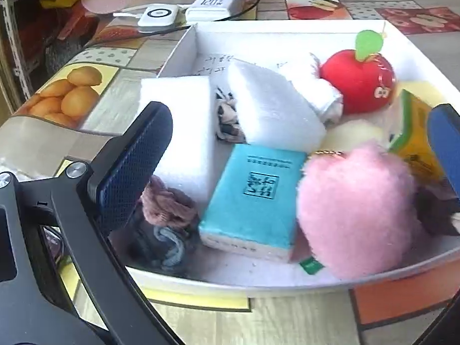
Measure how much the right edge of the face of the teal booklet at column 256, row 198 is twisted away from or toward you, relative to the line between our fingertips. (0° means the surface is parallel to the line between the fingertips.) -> Toward me by 1 degree.
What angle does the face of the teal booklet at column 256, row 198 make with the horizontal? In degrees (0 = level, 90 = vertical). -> 3 degrees.
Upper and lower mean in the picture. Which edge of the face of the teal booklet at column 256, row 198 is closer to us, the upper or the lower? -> The lower edge.
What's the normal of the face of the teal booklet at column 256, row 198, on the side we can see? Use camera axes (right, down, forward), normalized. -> x=-0.14, y=-0.63, z=-0.76
